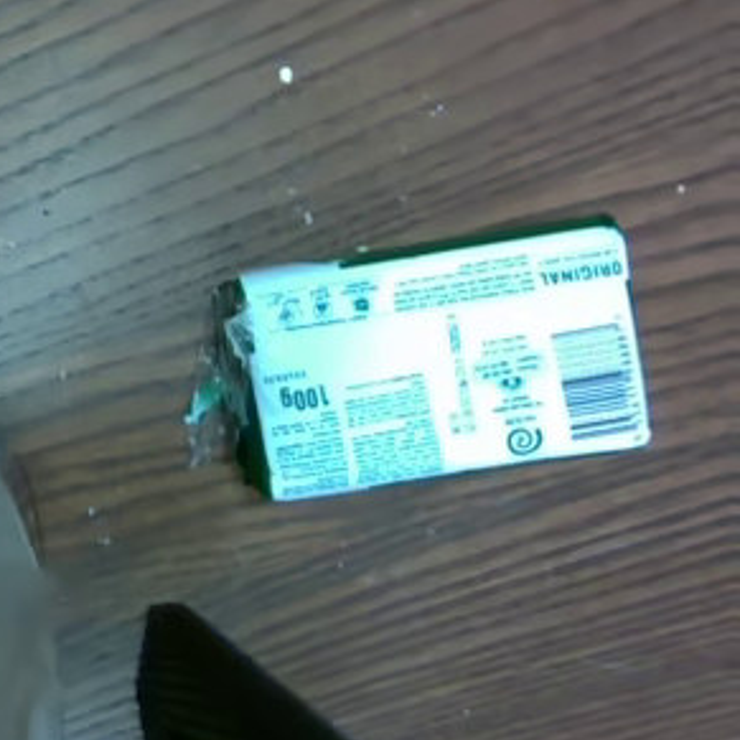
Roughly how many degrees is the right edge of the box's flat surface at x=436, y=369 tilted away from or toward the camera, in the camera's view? Away by 23°
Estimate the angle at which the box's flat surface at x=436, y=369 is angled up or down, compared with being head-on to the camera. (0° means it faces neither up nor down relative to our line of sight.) Down by 3°
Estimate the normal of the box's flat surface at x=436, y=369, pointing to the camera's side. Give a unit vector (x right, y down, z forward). x=0.34, y=0.04, z=-0.94
